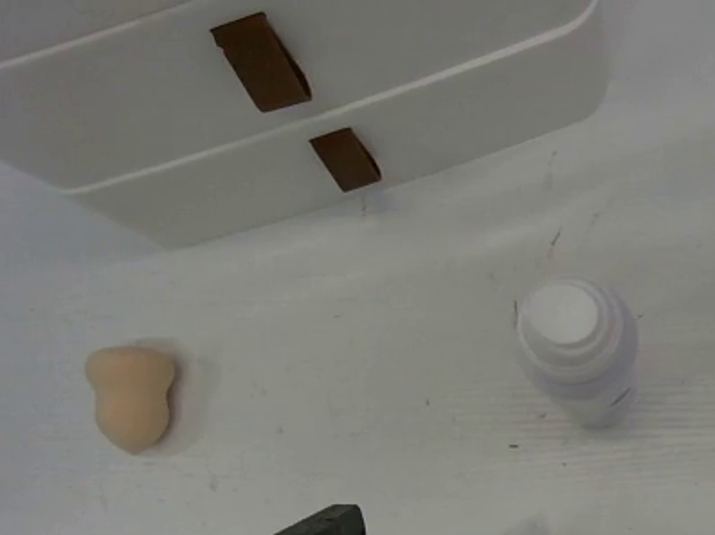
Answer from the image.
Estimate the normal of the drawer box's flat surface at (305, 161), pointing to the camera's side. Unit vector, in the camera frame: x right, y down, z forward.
[0.19, 0.91, -0.37]
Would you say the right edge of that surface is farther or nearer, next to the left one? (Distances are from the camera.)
farther
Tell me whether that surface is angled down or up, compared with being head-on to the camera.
down
